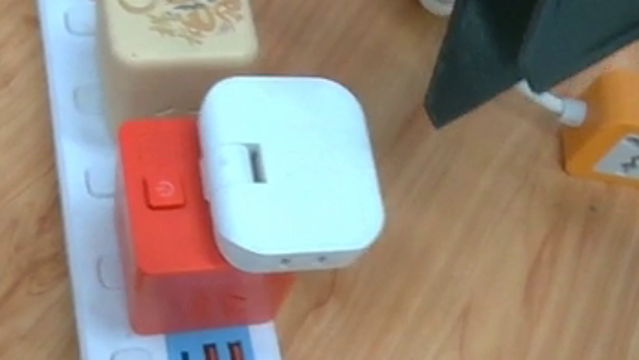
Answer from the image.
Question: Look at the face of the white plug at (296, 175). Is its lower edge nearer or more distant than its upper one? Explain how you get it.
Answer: Normal (right, down, forward): [0.26, -0.48, -0.84]
Result: Nearer.

